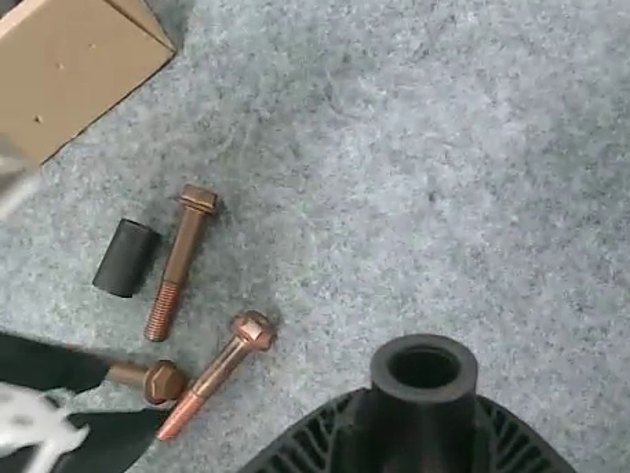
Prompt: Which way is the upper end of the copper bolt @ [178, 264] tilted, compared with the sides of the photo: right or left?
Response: right

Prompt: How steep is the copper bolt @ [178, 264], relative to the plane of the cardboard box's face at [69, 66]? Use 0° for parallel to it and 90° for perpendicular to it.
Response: 35°

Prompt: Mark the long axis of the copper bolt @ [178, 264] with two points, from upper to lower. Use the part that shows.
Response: [203, 188] and [153, 341]

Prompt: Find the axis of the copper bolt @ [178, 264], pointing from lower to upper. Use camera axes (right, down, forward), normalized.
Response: x=0.33, y=-0.94, z=-0.04

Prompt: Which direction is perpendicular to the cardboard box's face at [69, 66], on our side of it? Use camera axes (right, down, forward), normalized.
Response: x=0.49, y=0.80, z=-0.35

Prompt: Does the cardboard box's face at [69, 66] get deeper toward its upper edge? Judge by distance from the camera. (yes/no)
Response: no

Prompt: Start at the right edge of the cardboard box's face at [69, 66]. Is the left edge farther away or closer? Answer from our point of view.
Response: closer

